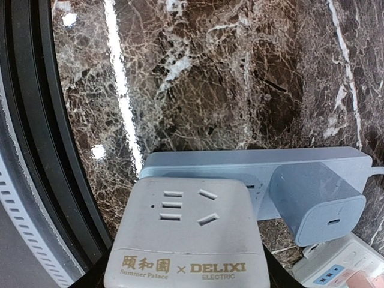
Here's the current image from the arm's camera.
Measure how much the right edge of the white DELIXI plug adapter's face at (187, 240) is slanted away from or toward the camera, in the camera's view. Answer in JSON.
{"direction": "away", "degrees": 2}

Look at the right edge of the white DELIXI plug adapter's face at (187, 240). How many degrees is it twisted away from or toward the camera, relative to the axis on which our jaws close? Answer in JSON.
{"direction": "away", "degrees": 2}

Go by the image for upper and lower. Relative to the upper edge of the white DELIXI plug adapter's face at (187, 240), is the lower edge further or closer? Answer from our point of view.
Closer.

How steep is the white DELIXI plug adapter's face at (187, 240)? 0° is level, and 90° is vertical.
78 degrees.

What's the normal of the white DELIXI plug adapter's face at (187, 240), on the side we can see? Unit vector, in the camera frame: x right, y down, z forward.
(0.03, -0.85, -0.52)

